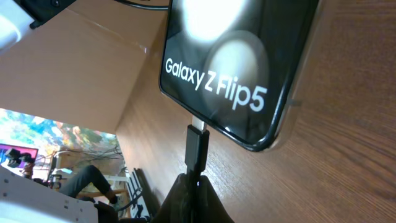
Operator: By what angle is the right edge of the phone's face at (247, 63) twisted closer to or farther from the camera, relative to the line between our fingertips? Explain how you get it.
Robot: Normal (right, down, forward): (-0.78, -0.01, -0.62)
Line between the fingertips: (1.00, 0.01, 0.00)
Result: Closer to the camera by 52 degrees
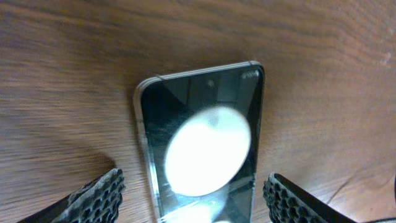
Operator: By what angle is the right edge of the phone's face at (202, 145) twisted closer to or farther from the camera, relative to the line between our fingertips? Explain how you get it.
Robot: Normal (right, down, forward): (0.45, 0.34, -0.82)
Line between the fingertips: (1.00, 0.01, 0.00)
Result: Farther from the camera by 27 degrees
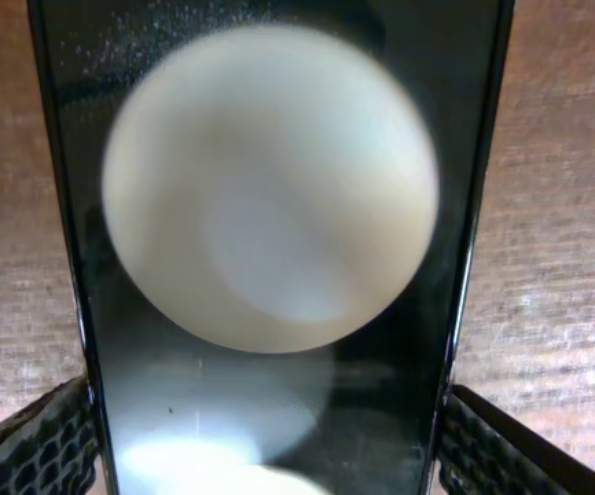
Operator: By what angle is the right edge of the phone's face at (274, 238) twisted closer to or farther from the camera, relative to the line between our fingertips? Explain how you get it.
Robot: Normal (right, down, forward): (0.08, 0.31, -0.95)
Line between the fingertips: (1.00, 0.01, 0.05)
Result: Farther from the camera by 2 degrees
